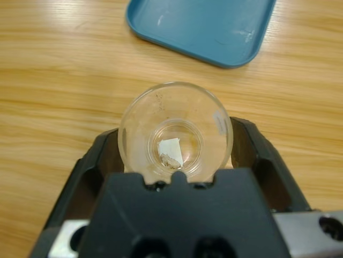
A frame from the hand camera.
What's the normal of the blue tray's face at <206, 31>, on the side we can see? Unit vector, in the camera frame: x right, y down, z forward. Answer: (-0.06, -0.23, -0.97)
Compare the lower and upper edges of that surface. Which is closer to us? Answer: The lower edge
